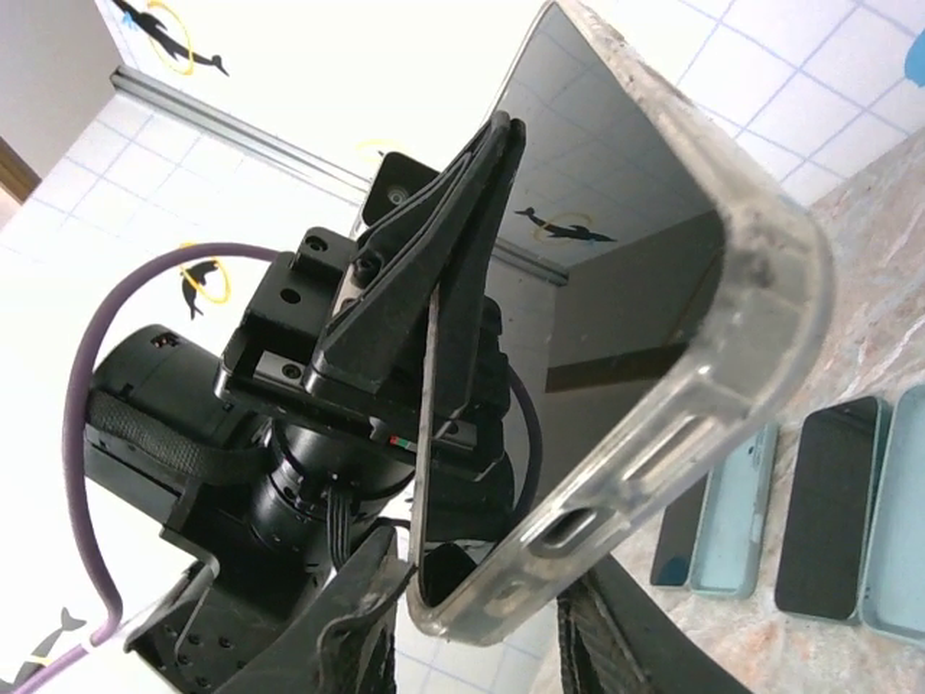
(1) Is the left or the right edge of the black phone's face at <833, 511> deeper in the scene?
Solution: Left
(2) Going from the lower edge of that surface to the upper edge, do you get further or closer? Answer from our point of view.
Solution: Further
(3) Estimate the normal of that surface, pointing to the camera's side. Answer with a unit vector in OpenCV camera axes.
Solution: (-0.92, -0.40, -0.02)
